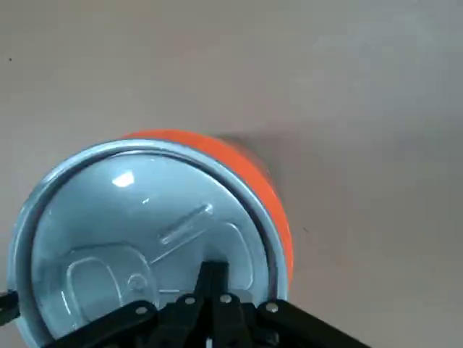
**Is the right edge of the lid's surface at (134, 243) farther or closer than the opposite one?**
Closer

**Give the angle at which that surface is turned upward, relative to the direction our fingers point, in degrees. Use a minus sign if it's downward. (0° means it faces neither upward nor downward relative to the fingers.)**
-2

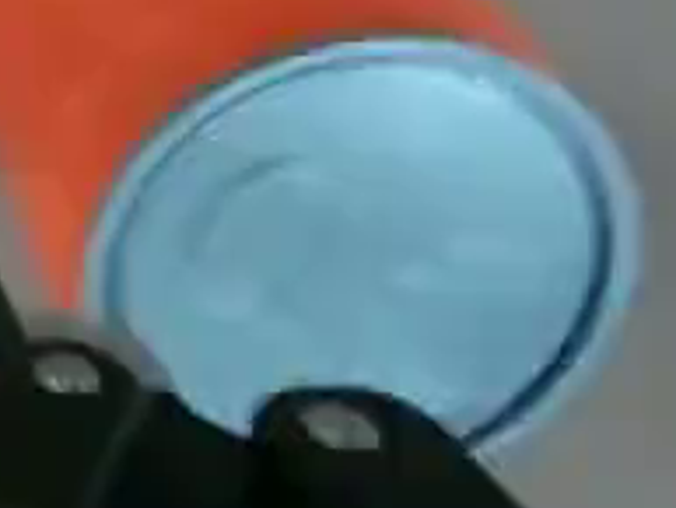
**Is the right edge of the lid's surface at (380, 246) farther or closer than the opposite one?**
Farther

